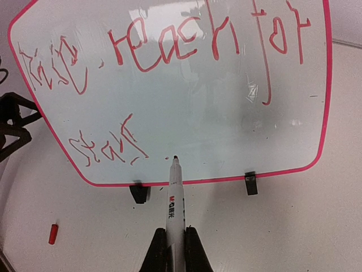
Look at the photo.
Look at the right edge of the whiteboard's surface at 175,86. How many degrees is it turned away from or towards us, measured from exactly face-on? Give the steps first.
Normal (right, down, forward): [-0.17, 0.59, -0.79]
Result: Towards us by 12 degrees
